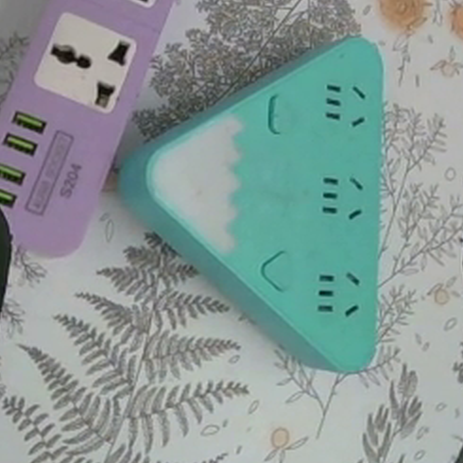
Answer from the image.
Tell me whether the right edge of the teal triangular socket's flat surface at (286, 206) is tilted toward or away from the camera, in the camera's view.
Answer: Away.
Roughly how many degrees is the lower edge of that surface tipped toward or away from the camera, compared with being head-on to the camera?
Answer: 2 deg toward.
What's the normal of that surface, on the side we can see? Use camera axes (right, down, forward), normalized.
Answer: [0.49, -0.01, -0.87]
